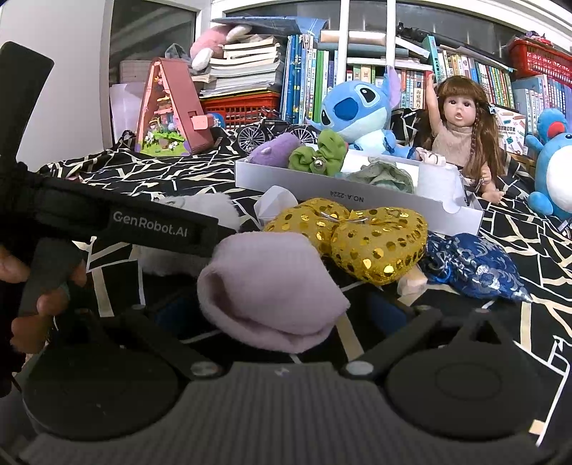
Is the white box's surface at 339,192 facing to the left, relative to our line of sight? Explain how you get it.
Normal (right, down, forward): (-0.48, 0.41, -0.78)
Result: yes

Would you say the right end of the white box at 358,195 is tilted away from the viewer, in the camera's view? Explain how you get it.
Ends: right 480,225; left 233,171
Axis, left to right (right, down, forward): (0.88, 0.24, -0.42)
Result: no

